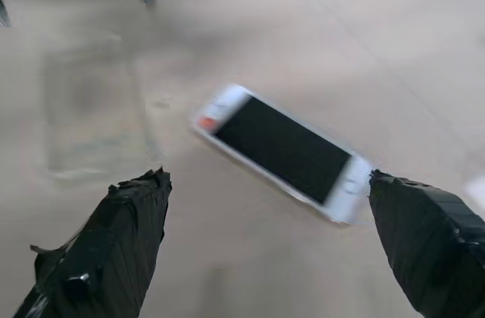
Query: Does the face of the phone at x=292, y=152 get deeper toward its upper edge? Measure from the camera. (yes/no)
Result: yes
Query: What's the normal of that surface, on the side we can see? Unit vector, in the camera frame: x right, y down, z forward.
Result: x=0.05, y=-0.54, z=-0.84
